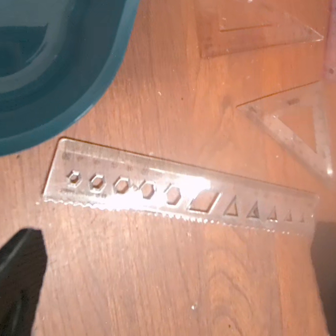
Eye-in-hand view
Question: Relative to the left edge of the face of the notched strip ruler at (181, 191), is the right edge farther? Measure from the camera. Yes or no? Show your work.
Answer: Normal (right, down, forward): (0.41, 0.29, -0.87)
Result: yes

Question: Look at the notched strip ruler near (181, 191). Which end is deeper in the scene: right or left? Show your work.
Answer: Ends: left (49, 168); right (317, 215)
Axis, right to left (right, down, forward): (-0.87, -0.17, -0.46)
Result: right

